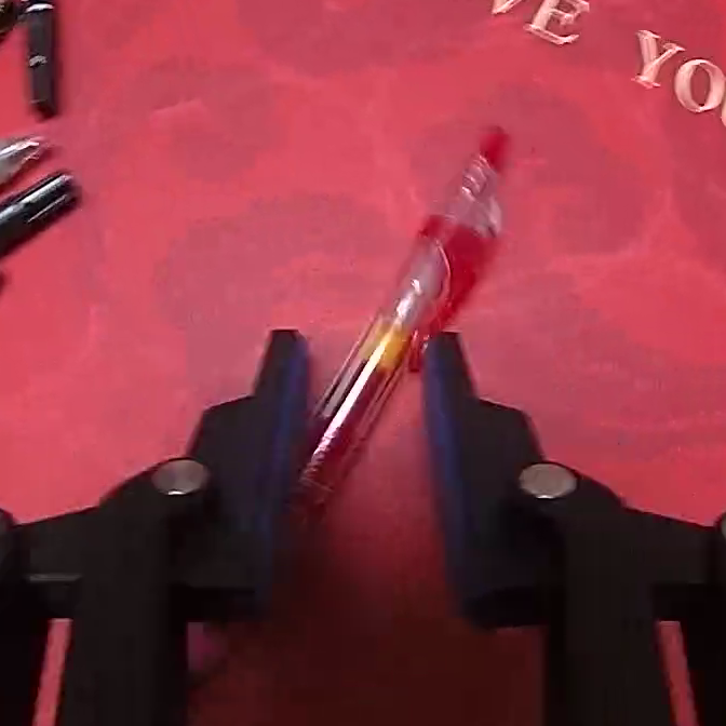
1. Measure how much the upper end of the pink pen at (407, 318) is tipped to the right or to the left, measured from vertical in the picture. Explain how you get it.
Ends: upper (513, 136); lower (295, 495)
Result: 31 degrees right
